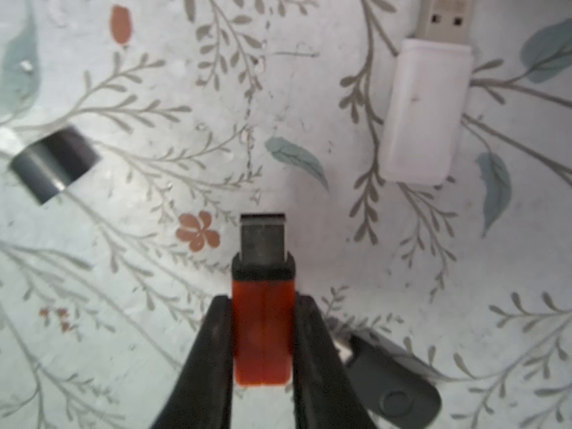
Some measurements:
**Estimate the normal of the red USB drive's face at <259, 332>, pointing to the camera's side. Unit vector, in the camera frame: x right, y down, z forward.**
[0.14, 0.40, -0.91]

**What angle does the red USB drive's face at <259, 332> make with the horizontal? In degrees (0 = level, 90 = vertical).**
5 degrees.

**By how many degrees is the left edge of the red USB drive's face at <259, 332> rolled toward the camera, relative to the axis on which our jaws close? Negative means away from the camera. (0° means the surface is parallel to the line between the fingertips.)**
4

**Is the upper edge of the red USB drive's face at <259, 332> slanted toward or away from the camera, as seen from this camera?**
Toward.

